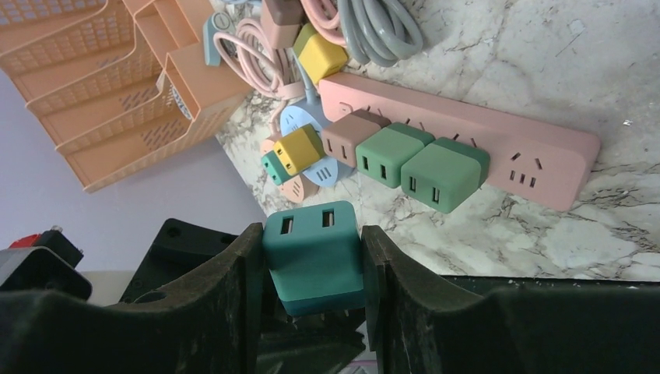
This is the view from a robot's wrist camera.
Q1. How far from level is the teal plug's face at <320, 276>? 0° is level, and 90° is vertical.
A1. 51 degrees

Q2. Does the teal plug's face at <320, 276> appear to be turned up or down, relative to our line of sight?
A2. Down

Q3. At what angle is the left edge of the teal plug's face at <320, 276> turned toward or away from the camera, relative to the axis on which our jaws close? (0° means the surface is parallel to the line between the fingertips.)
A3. 1 degree toward

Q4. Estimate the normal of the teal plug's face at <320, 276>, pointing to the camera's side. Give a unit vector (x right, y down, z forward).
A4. x=0.01, y=0.48, z=-0.88

